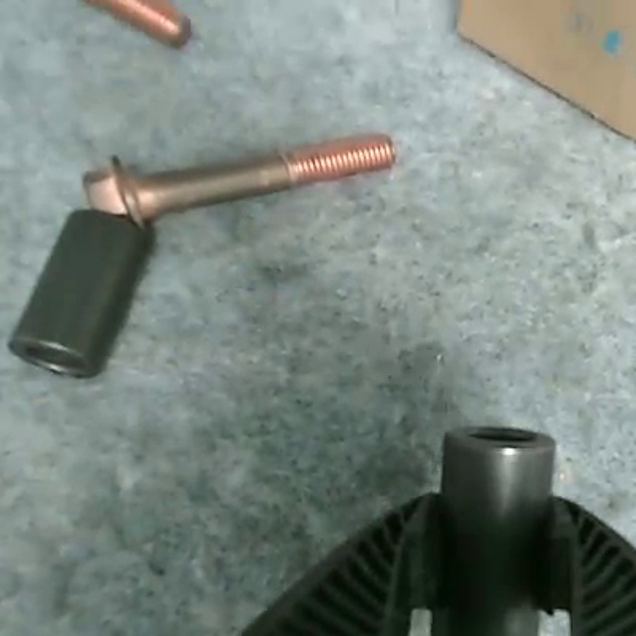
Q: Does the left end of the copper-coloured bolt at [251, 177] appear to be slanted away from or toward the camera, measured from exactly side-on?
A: toward
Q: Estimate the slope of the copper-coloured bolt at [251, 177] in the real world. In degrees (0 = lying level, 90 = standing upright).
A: 6 degrees
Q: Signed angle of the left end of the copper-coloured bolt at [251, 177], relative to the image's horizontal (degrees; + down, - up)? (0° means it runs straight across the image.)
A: 11
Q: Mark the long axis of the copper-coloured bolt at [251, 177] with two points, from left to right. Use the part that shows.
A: [90, 208] and [395, 150]
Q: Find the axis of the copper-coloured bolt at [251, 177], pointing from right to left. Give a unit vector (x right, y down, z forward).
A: (-0.93, 0.29, -0.23)
